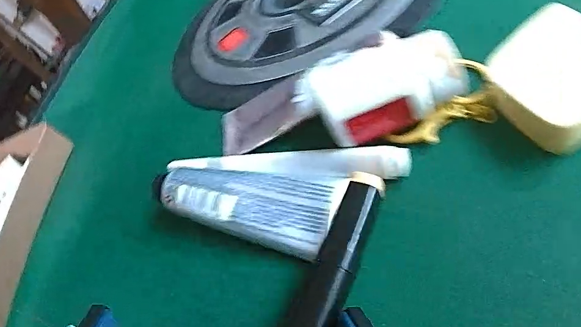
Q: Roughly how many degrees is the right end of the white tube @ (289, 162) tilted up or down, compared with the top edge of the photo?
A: up by 1°
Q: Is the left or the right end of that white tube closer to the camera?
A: the right end
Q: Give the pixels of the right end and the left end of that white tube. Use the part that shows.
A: (410, 162) and (167, 165)
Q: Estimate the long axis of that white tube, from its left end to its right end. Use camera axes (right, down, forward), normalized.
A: (0.91, -0.01, -0.42)
